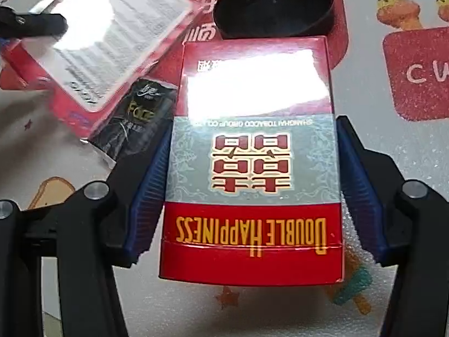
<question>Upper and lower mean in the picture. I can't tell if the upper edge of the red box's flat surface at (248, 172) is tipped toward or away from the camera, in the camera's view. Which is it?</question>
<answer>Away</answer>
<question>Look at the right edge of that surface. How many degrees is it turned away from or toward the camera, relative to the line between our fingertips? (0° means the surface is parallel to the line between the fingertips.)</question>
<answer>Toward by 6°</answer>
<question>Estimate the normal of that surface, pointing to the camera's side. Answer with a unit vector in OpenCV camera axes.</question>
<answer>(-0.18, -0.24, -0.95)</answer>
